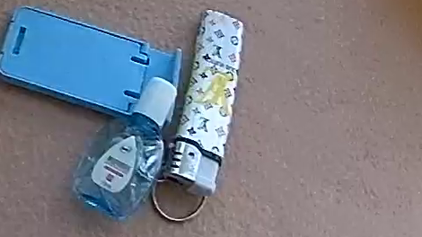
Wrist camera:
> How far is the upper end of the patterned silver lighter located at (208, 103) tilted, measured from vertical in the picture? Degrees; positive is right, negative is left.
11
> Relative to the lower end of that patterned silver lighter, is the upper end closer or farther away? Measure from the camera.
farther away
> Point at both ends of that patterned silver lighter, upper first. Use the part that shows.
(223, 12) and (187, 193)
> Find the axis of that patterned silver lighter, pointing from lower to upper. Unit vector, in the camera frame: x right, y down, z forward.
x=0.18, y=-0.87, z=0.46
